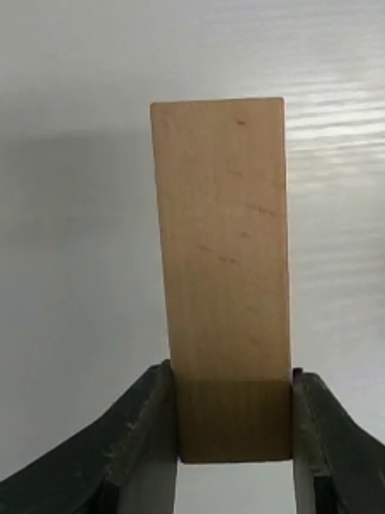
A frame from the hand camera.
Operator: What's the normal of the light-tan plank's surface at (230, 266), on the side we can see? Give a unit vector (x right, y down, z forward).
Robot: [-0.08, 0.18, -0.98]
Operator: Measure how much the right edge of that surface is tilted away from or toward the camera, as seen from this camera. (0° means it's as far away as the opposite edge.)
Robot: 2 degrees toward
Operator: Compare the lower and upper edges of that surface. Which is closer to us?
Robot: upper
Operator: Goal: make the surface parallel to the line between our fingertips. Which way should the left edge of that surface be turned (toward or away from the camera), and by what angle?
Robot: turn it 1 degree away from the camera
